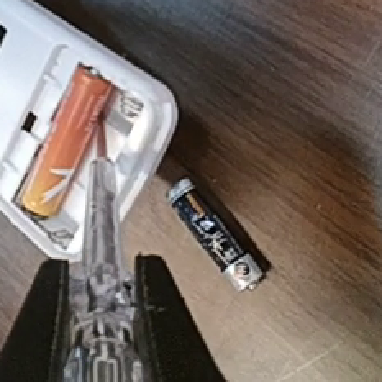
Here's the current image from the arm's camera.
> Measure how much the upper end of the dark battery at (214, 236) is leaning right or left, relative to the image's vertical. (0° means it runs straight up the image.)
Left by 39 degrees.
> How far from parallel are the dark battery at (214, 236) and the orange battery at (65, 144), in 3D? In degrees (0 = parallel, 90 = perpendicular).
74 degrees.
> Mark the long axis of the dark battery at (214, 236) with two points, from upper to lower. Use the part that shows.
(173, 185) and (256, 286)
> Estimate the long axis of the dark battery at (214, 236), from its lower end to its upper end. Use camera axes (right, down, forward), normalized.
[-0.61, -0.76, 0.19]
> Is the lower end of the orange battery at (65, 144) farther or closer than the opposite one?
Farther.
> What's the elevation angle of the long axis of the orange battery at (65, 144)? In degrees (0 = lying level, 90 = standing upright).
10 degrees.
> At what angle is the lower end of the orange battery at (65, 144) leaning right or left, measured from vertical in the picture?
Left by 25 degrees.
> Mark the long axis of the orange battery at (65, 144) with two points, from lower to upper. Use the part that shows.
(32, 214) and (98, 73)
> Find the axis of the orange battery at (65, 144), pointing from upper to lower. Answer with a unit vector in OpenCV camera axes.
[-0.44, 0.82, 0.36]
